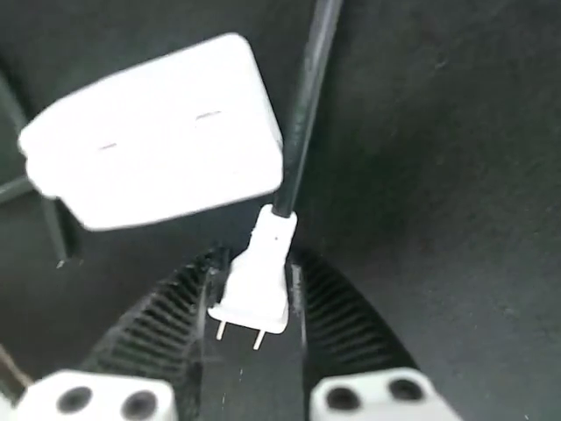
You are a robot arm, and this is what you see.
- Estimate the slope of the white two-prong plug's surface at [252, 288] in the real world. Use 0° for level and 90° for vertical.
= 37°
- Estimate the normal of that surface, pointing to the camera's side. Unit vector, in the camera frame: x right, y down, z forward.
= (0.03, 0.01, -1.00)
